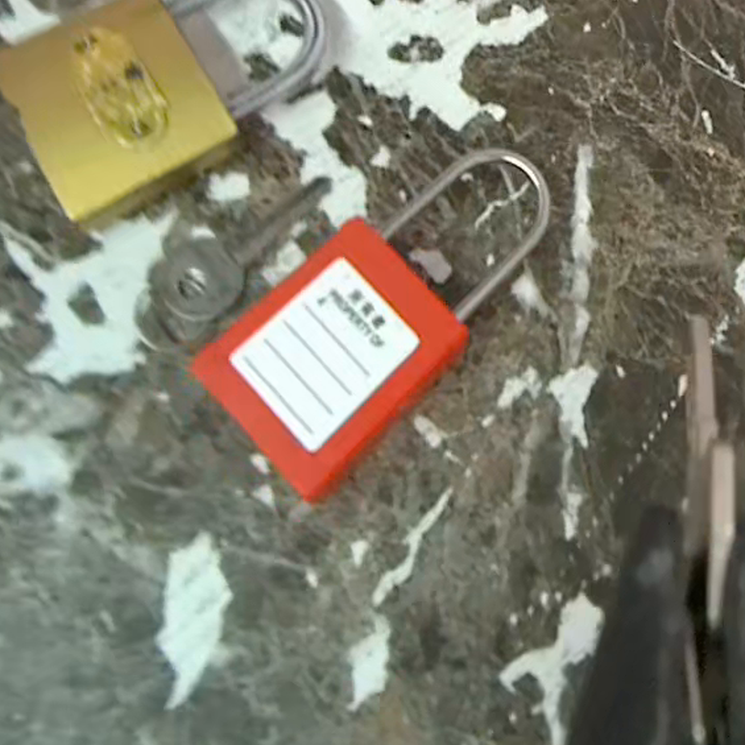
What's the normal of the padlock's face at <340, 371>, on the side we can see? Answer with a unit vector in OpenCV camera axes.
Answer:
[-0.05, -0.17, -0.98]
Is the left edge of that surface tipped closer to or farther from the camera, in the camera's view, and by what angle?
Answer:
Farther from the camera by 5 degrees
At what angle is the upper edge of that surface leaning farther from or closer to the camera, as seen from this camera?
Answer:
Farther from the camera by 10 degrees
